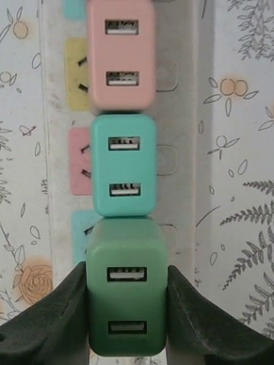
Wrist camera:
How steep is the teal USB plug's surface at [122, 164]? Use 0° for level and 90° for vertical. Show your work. Normal (right, down, forward): (0.07, 0.08, -0.99)
Up: (0.10, 0.08, -0.99)
Result: 2 degrees
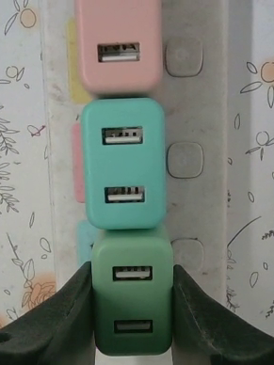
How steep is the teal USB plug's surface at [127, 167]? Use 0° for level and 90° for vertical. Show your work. Normal (right, down, forward): (-0.05, 0.07, -1.00)
Up: (-0.05, 0.05, -1.00)
Result: 1 degree
